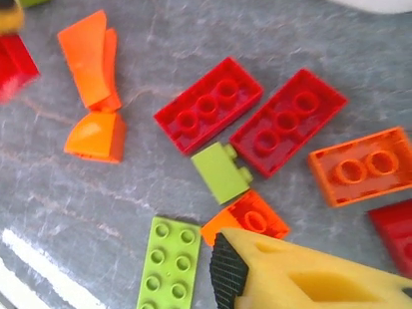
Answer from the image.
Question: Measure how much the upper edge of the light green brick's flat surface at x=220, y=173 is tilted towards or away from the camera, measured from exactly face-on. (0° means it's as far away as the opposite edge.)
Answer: away by 6 degrees

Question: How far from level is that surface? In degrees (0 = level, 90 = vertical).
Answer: 1 degree

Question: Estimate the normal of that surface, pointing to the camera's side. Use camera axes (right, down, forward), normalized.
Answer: (-0.07, -0.14, -0.99)

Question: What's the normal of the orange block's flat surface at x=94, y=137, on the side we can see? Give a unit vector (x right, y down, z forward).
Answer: (-0.06, -0.15, -0.99)

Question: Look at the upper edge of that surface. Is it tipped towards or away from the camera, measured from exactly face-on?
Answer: away

